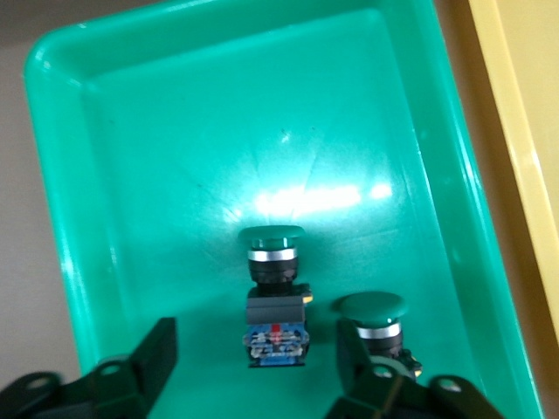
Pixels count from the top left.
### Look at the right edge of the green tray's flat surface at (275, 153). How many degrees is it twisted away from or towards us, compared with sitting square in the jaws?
towards us by 3 degrees

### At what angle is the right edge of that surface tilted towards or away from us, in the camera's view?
towards us by 3 degrees

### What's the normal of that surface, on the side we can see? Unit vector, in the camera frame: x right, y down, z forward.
[-0.05, -0.05, -1.00]

